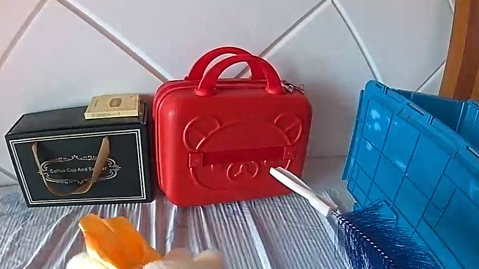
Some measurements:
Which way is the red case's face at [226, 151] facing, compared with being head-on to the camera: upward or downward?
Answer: Downward
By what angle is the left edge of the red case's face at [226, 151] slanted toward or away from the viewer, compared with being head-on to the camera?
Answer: Toward the viewer by 20°
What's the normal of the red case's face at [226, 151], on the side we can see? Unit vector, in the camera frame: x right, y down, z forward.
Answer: x=0.34, y=0.41, z=-0.85
